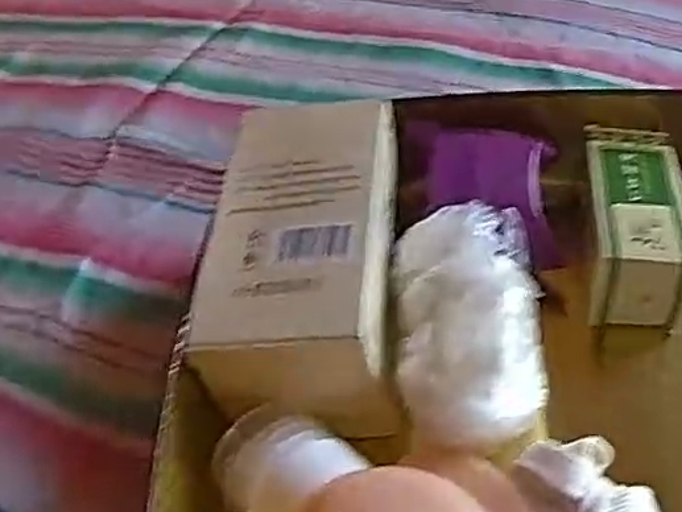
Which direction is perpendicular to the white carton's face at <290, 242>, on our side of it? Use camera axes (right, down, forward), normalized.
x=-0.21, y=-0.65, z=-0.73
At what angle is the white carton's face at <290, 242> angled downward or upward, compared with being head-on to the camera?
43° up.
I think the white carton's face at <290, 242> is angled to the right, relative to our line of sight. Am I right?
No.
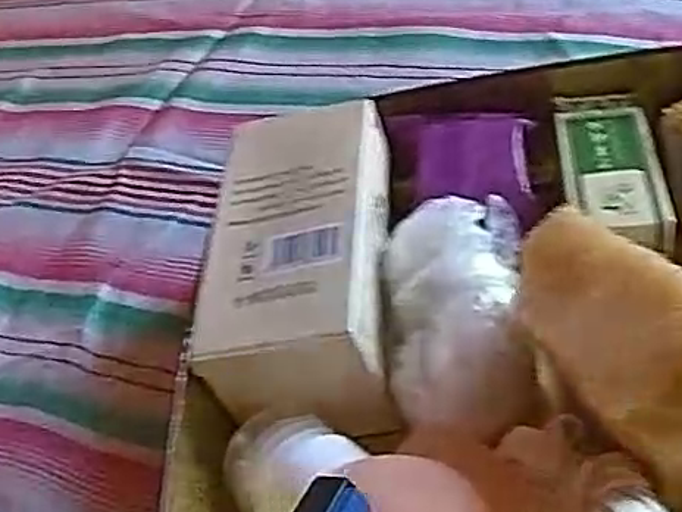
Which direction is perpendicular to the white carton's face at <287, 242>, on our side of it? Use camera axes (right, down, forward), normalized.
x=-0.33, y=-0.62, z=-0.71
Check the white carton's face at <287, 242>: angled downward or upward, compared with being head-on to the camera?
Up.
